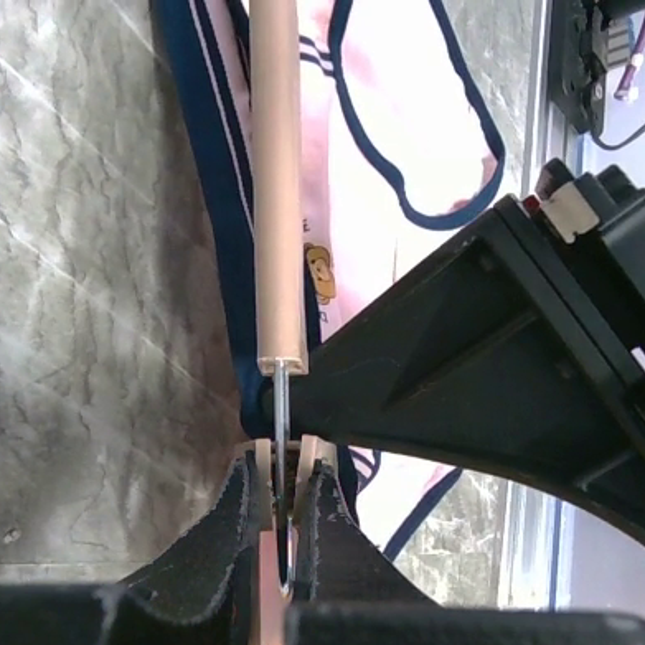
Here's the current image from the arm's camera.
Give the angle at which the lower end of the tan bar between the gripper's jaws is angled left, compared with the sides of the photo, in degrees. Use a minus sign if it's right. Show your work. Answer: Ends: lower (282, 373); upper (273, 0)
Result: -1
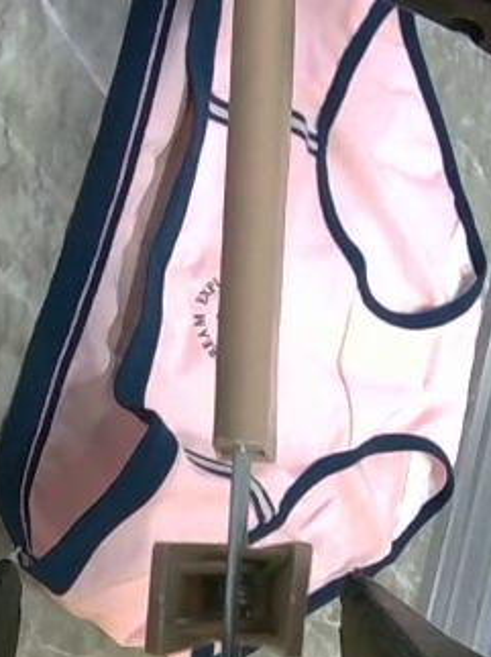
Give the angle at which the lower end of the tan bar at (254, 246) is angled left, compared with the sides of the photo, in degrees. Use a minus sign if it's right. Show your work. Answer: Ends: lower (242, 458); upper (267, 0)
Result: 3
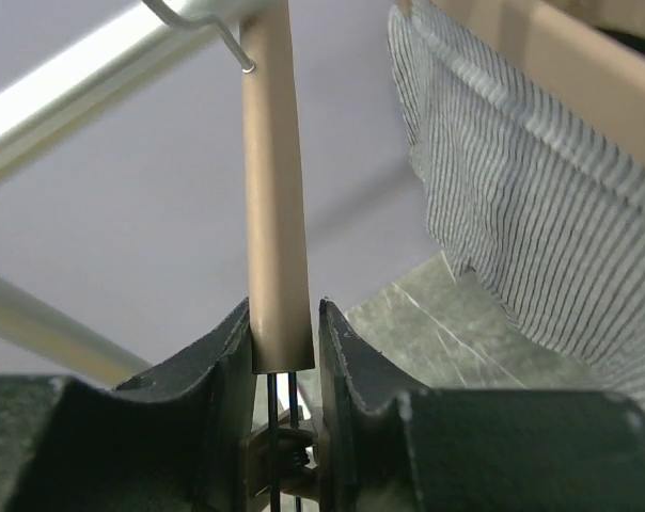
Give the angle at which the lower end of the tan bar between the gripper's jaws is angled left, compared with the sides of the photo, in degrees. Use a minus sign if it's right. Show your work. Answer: Ends: lower (283, 372); upper (266, 0)
Result: -3
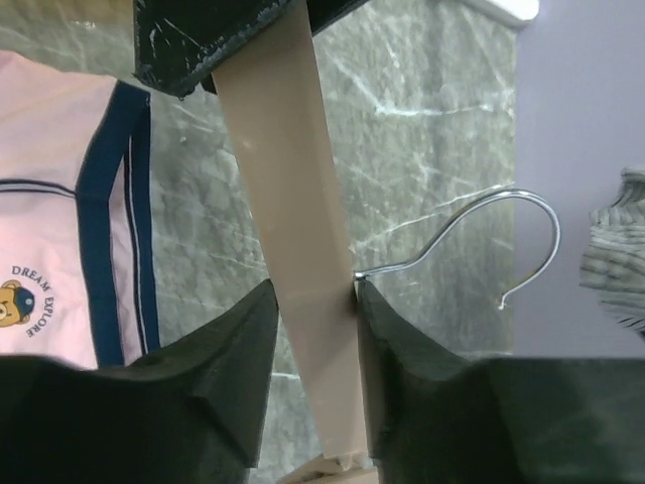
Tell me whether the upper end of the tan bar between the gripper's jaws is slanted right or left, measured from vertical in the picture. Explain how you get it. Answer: Ends: upper (255, 8); lower (348, 457)
Result: left
